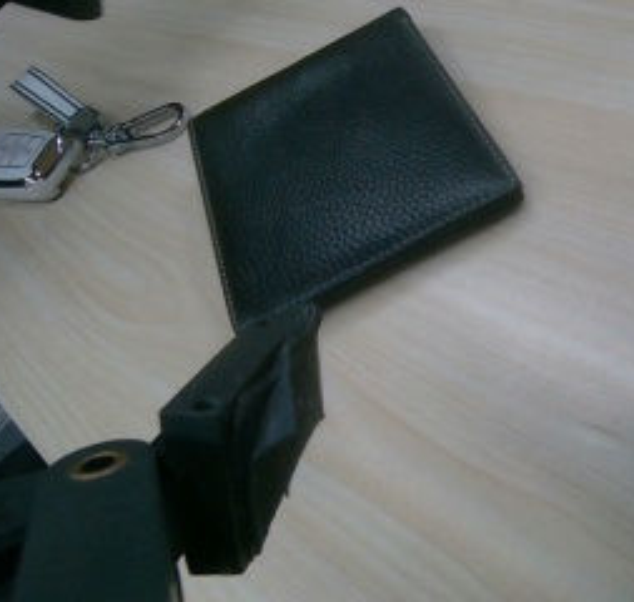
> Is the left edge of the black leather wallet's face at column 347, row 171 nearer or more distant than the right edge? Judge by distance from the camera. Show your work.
Normal (right, down, forward): (-0.49, -0.43, -0.76)
Result: More distant.
